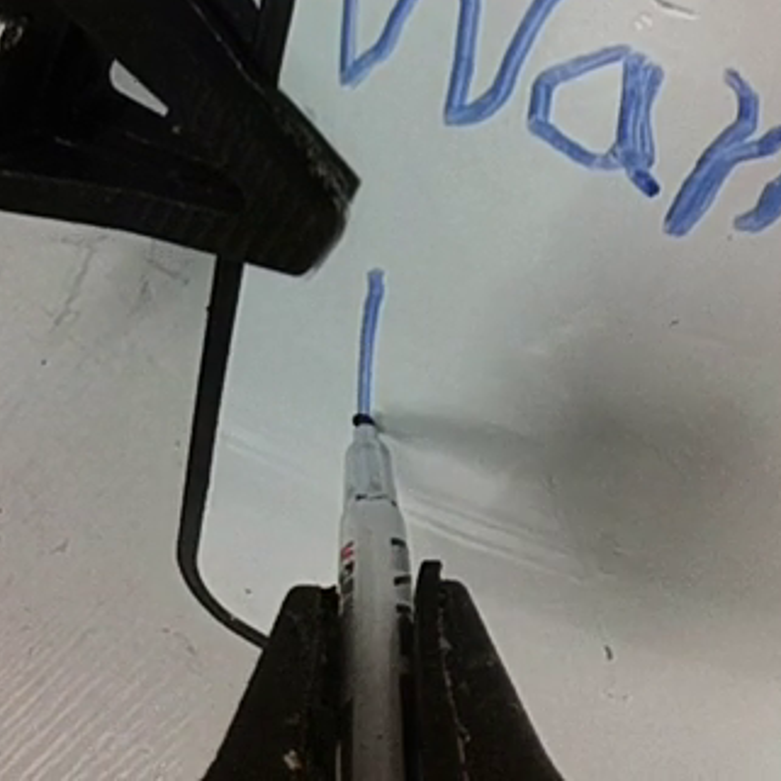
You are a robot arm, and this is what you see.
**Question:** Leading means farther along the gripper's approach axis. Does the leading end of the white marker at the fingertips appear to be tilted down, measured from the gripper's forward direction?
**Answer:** yes

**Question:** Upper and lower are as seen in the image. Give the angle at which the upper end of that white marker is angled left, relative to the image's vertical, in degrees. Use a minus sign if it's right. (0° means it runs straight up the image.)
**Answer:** 1

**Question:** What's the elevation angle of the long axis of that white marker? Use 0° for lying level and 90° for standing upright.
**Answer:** 45°

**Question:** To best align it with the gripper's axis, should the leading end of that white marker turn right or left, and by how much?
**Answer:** turn it right by 1°

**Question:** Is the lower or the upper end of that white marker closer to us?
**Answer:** lower

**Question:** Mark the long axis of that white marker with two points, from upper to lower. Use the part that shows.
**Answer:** 369,414 and 377,780

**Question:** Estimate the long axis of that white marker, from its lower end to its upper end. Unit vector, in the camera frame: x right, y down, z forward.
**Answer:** x=-0.03, y=-0.36, z=0.93

